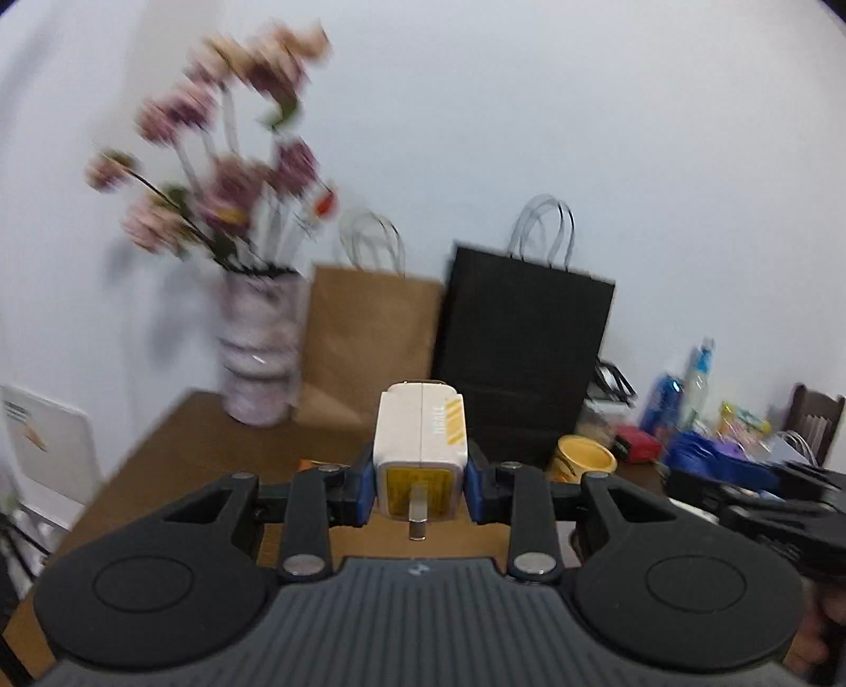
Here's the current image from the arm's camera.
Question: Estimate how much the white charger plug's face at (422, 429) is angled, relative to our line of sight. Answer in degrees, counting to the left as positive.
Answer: 5

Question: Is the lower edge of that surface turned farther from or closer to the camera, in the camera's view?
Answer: Closer.

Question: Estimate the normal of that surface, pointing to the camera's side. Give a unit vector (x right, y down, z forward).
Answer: x=-0.05, y=-0.85, z=-0.53

